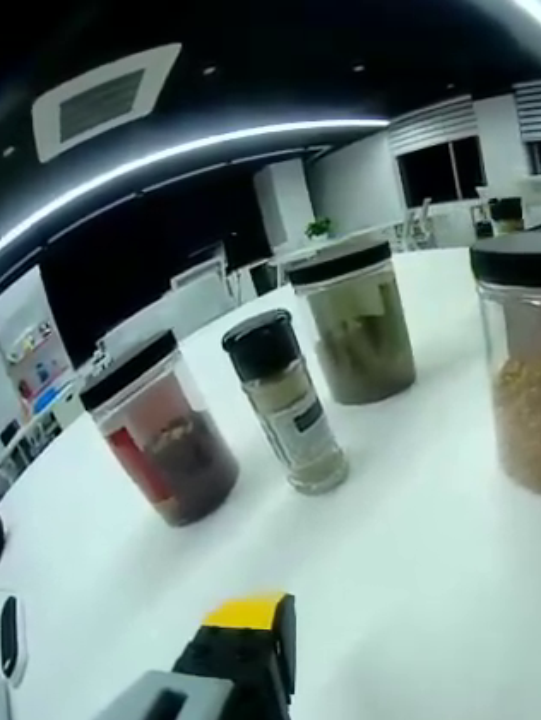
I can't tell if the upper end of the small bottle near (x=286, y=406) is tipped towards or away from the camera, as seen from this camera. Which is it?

towards the camera

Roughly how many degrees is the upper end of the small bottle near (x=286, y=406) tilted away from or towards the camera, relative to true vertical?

2 degrees away from the camera

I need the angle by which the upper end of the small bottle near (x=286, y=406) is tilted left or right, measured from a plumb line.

1 degree left

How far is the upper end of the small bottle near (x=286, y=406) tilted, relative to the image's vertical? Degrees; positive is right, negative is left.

-25

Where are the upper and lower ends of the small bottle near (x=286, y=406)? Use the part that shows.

(x=249, y=320) and (x=329, y=490)

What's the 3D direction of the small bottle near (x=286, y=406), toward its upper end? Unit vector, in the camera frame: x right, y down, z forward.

[-0.41, -0.88, -0.25]

